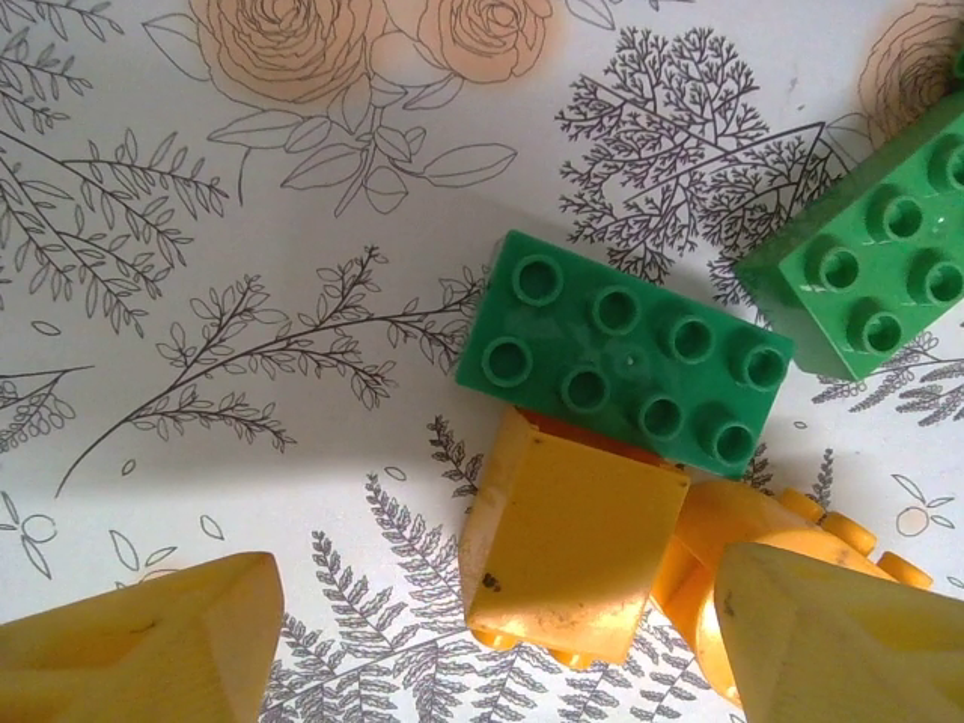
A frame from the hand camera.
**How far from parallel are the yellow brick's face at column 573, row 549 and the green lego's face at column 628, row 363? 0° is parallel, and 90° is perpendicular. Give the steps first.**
Normal (right, down, forward): [0.08, 0.11, -0.99]
Other normal: [0.12, 0.07, -0.99]
Result: 3°.

